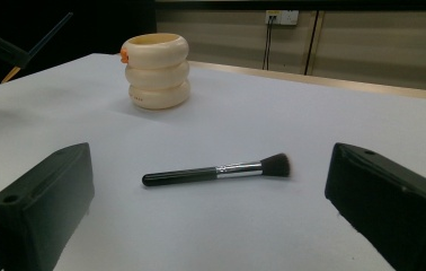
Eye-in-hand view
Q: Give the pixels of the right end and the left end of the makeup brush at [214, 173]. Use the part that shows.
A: [289, 165] and [142, 180]
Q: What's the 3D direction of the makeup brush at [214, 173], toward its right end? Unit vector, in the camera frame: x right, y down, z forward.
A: (0.99, -0.10, 0.13)
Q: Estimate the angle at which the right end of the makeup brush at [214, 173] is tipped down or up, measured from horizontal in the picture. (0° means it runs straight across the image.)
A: Up by 6°
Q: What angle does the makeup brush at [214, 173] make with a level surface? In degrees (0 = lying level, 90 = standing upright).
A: 1°
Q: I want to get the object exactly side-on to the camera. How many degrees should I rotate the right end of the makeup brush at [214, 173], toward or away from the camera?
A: Turn it toward the camera by 7°
